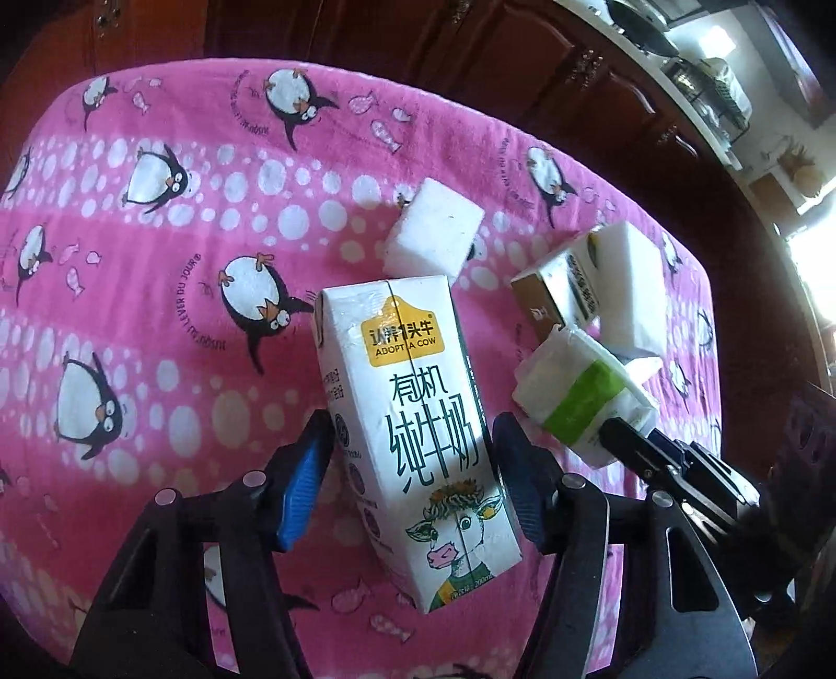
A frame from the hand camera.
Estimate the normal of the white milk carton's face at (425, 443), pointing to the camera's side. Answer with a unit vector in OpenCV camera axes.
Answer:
[0.33, -0.24, -0.91]
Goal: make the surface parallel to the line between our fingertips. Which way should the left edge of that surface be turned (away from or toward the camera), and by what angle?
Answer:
Turn it 17° away from the camera.
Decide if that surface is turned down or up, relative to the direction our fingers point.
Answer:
Up.
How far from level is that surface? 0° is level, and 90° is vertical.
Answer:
7°.
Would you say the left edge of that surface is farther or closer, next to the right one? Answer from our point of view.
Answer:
Closer.
